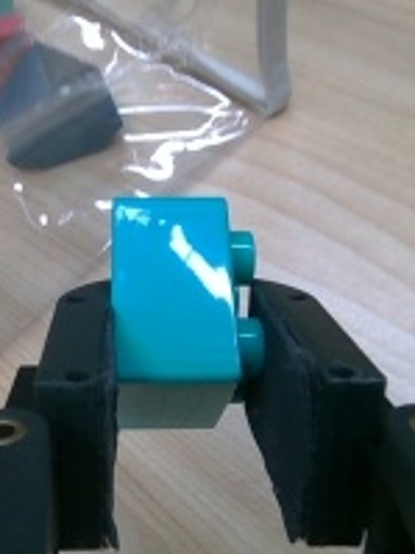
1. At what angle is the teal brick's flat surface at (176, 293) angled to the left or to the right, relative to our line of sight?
right by 1°
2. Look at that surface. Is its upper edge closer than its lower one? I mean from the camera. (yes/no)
no
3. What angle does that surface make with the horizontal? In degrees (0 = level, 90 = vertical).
4°
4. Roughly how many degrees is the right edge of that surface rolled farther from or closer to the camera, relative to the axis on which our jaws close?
closer by 3°
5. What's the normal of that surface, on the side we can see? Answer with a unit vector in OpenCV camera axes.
(0.06, -0.45, -0.89)
